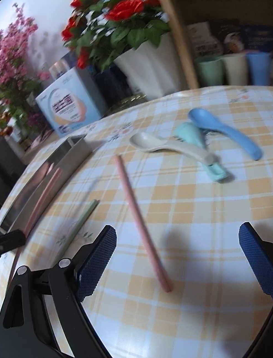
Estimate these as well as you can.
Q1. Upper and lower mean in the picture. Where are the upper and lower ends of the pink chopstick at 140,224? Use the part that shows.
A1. 117,154 and 169,291

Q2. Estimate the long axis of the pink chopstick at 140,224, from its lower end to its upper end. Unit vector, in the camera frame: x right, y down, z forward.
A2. (-0.24, -0.58, 0.78)

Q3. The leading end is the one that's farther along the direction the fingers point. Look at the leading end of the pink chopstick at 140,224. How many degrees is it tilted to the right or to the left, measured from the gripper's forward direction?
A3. 27° to the left

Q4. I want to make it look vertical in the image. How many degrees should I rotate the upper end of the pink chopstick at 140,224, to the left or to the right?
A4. Turn it 21° to the right

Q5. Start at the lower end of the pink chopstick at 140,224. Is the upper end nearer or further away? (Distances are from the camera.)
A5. Further away

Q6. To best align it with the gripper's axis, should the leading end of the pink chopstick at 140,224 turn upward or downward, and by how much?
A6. Turn it 26° downward

